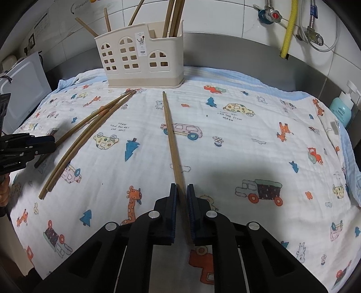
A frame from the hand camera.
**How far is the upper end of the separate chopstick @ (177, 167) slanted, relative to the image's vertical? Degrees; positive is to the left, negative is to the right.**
10

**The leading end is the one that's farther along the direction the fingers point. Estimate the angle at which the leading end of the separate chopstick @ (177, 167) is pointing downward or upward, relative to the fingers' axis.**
up by 38 degrees

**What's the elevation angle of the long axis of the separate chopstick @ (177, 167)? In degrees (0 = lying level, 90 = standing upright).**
1 degree

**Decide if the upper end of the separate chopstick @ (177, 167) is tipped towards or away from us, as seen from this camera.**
away

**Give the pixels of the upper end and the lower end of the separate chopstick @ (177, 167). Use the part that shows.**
(164, 91) and (190, 243)

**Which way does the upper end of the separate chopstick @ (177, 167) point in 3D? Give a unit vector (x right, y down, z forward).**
x=-0.16, y=-0.76, z=0.63

